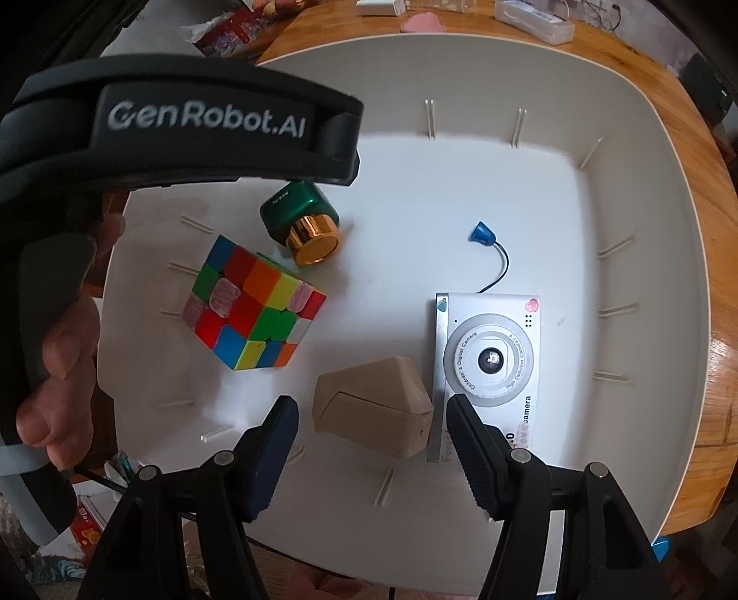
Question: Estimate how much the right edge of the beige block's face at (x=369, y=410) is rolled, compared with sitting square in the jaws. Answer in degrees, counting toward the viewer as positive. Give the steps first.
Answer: Normal (right, down, forward): x=-0.31, y=-0.22, z=-0.93
Line between the fingertips: x=1.00, y=0.00, z=-0.01
Result: 17

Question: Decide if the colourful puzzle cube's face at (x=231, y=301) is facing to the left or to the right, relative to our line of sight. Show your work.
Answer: Normal (right, down, forward): x=-0.24, y=-0.17, z=-0.96
Result: to the left

